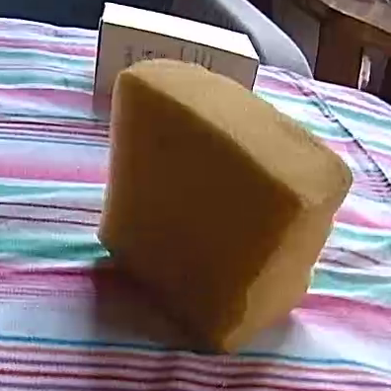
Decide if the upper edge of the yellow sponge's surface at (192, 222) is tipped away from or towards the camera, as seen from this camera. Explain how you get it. Normal (right, down, forward): (-0.61, 0.19, -0.77)
Result: towards the camera
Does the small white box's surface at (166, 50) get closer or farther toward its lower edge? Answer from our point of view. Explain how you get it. Normal (right, down, forward): (0.03, 0.45, -0.89)
Result: farther
